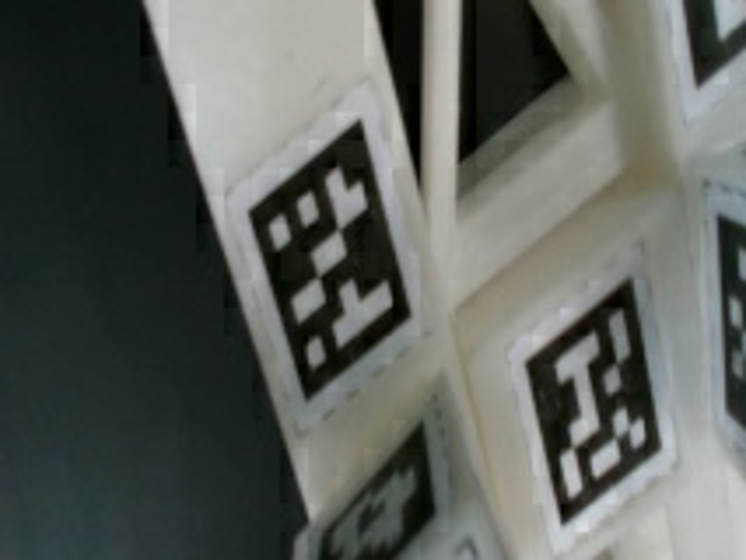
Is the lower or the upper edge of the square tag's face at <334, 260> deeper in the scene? lower
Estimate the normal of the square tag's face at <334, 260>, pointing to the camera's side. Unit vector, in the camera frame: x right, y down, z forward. [0.07, 0.21, -0.98]
